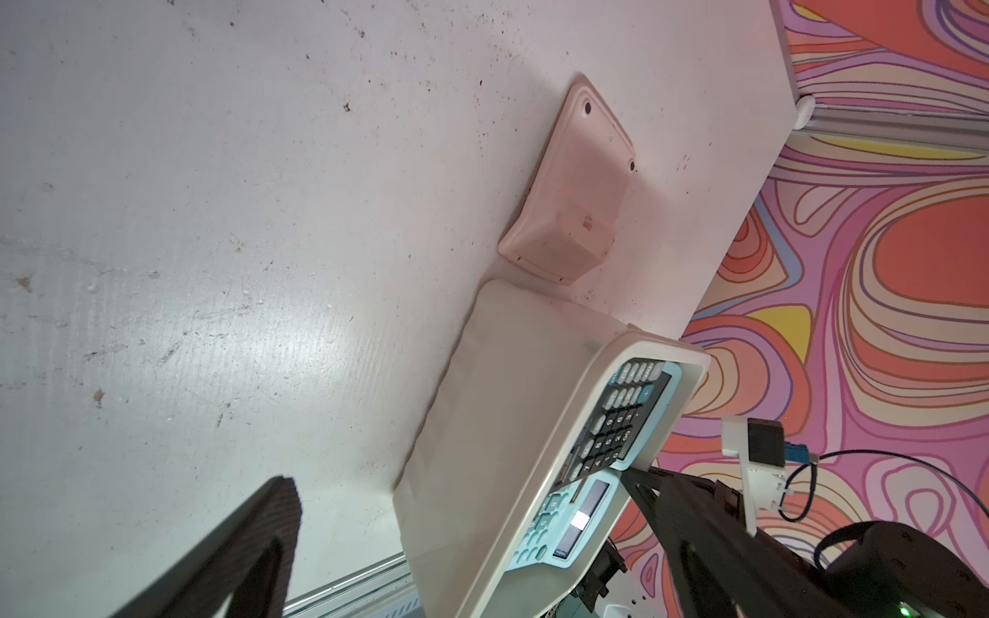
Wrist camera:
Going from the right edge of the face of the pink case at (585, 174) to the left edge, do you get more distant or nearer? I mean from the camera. Nearer.
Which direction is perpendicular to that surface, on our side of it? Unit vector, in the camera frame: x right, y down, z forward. [0.66, 0.23, -0.72]
